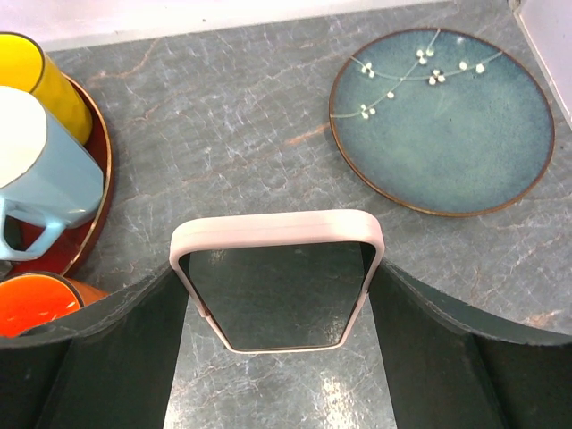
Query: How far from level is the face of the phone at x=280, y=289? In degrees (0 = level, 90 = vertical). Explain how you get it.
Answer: Normal (right, down, forward): (0.04, 0.83, -0.56)
Up: (-0.01, -0.34, -0.94)
Result: 76 degrees.
